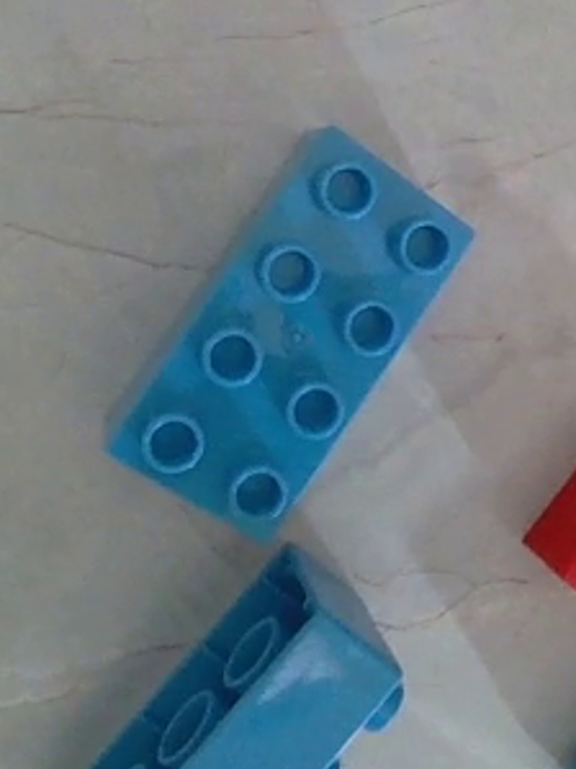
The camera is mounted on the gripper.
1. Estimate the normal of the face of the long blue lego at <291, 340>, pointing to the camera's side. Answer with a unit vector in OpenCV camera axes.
x=0.16, y=0.19, z=-0.97
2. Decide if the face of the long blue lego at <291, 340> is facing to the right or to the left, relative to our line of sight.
Right
